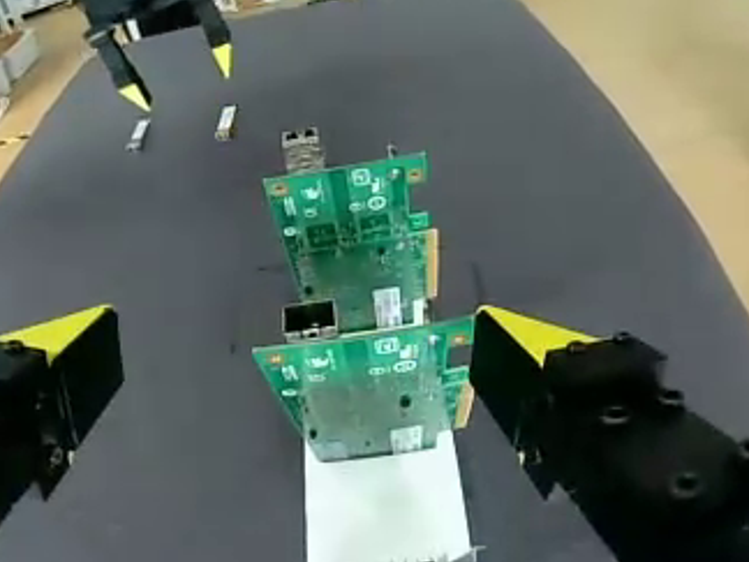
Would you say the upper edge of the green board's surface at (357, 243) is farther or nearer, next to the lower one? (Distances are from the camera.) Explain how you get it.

Normal (right, down, forward): x=0.13, y=0.79, z=-0.60
Result: Nearer.

